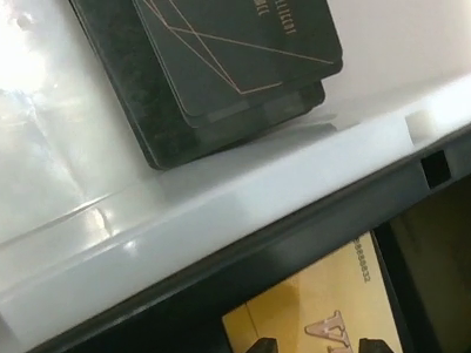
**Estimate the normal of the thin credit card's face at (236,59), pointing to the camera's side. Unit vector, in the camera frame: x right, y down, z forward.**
[0.28, 0.01, -0.96]

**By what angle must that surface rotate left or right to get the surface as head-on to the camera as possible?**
turn it left by 17°

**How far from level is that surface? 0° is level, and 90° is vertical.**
3°

